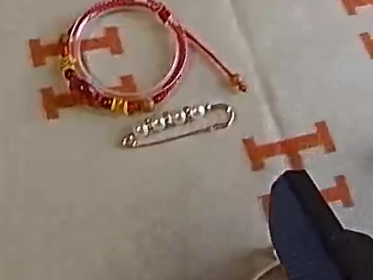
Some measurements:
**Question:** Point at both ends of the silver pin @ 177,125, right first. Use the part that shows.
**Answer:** 234,110 and 120,139

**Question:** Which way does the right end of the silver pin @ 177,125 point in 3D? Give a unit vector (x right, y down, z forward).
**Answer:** [0.94, -0.24, 0.26]

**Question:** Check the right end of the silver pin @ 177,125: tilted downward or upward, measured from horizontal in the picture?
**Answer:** Up

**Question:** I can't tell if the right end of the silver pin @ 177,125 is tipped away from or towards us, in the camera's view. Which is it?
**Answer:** Away

